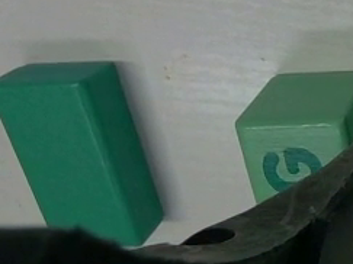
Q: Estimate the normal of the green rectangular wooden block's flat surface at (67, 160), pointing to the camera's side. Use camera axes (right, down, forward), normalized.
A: (-0.44, 0.48, -0.76)
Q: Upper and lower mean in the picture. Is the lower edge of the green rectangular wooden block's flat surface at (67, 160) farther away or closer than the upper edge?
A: farther away
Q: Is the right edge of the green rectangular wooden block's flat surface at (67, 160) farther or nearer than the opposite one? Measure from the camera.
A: nearer
